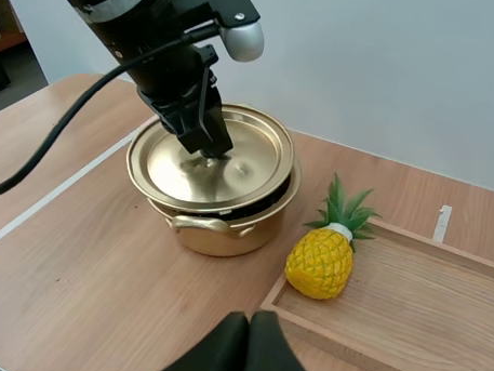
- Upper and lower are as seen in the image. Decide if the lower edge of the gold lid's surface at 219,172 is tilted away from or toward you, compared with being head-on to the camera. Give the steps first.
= Normal (right, down, forward): [-0.03, -0.70, -0.72]
Result: toward
